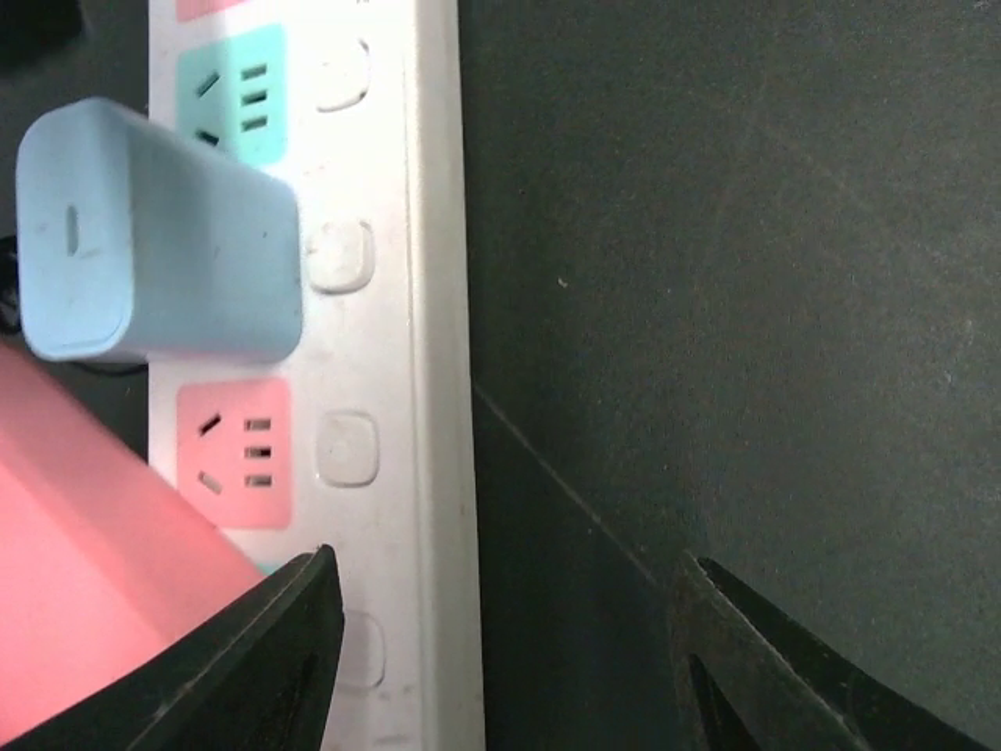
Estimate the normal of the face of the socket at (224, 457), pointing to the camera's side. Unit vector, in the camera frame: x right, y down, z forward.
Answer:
[-0.33, -0.07, -0.94]
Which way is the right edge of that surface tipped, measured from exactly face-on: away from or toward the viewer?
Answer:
Toward the viewer
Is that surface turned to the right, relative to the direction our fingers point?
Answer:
No
